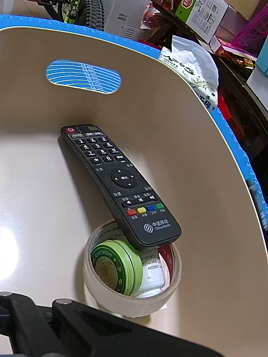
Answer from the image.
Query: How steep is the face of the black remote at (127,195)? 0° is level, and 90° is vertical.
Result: 14°
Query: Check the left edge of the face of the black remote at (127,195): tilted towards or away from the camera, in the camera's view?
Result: towards
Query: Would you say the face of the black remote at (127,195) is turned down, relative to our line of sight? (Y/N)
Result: N
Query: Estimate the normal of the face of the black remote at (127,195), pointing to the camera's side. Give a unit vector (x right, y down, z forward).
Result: [0.31, -0.70, -0.64]
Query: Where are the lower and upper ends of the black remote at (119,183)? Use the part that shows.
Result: (164,249) and (69,120)
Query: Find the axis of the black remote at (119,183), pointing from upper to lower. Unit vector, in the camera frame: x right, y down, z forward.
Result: [0.56, 0.68, -0.48]
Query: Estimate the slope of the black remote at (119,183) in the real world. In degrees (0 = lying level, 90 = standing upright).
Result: 12°
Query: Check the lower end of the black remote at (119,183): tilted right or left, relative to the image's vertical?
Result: right
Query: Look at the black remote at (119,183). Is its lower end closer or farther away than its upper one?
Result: closer
